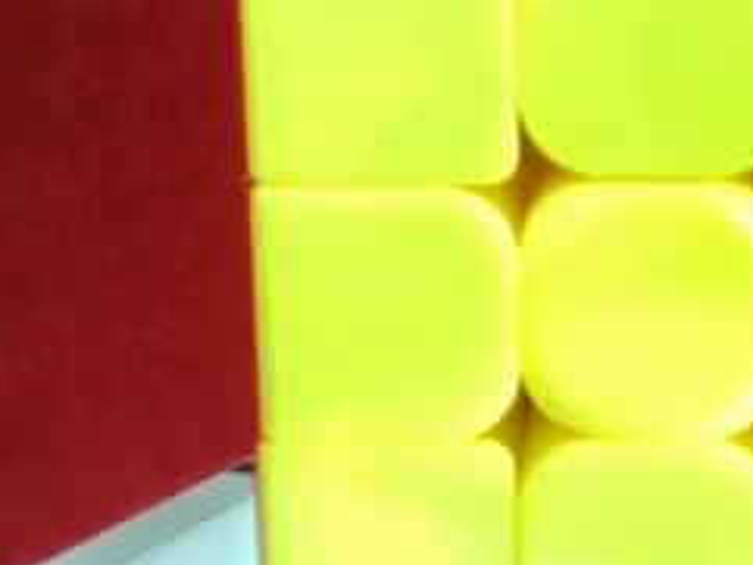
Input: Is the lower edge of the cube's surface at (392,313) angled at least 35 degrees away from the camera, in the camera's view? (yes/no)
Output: no
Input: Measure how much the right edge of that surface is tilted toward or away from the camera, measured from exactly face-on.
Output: 6 degrees toward the camera
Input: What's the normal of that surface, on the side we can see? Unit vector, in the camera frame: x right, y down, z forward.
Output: x=-0.11, y=0.36, z=-0.93
